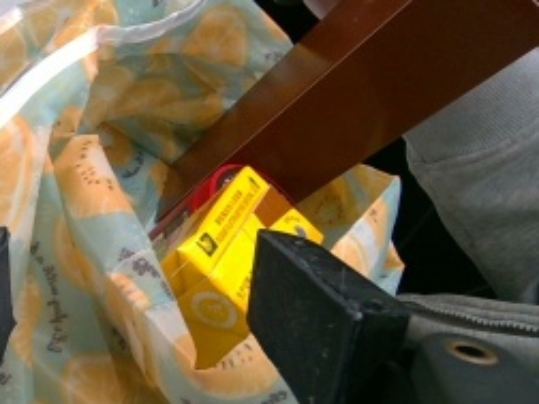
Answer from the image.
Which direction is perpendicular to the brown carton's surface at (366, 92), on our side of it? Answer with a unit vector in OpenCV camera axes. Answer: [-0.08, 0.61, -0.79]
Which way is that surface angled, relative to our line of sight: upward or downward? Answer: downward
